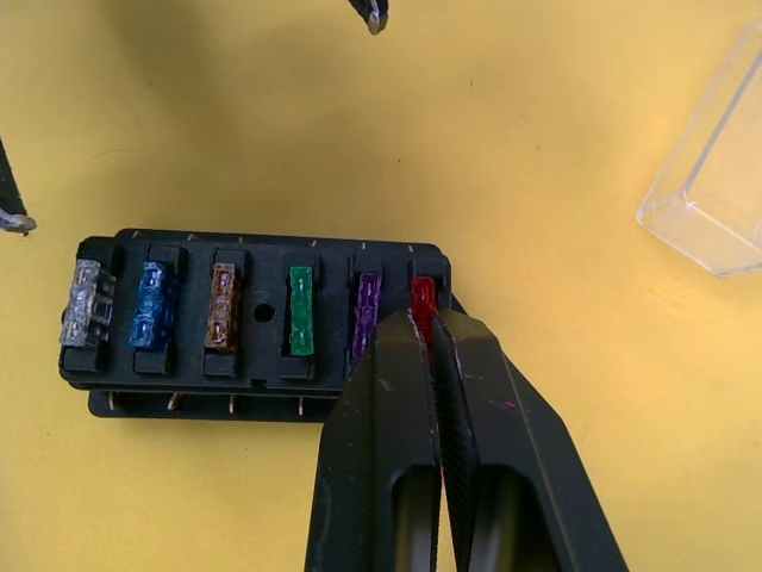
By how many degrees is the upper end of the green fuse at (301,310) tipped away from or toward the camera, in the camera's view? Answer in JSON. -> {"direction": "away", "degrees": 10}
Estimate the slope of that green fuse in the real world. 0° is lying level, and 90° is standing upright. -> 3 degrees
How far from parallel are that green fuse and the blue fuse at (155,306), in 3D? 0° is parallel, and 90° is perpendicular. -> 3 degrees
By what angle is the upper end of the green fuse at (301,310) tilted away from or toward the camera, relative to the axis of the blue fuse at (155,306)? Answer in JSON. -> {"direction": "away", "degrees": 1}
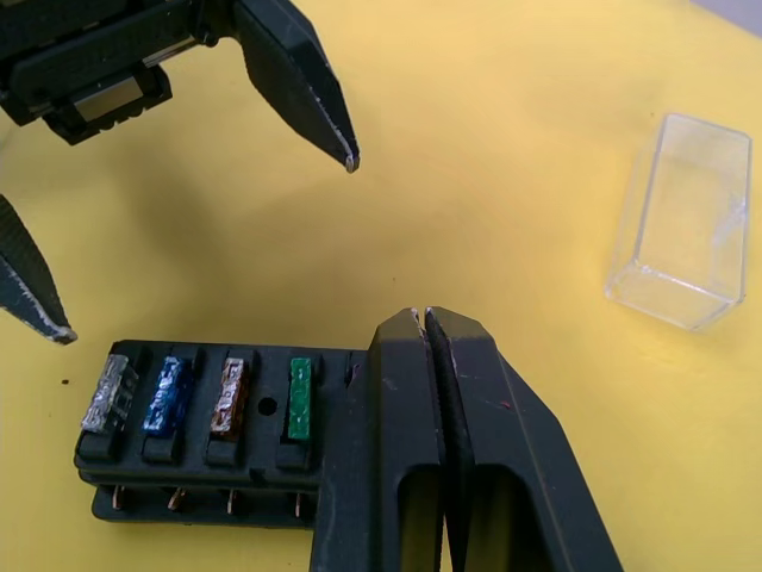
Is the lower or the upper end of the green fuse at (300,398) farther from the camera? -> the upper end
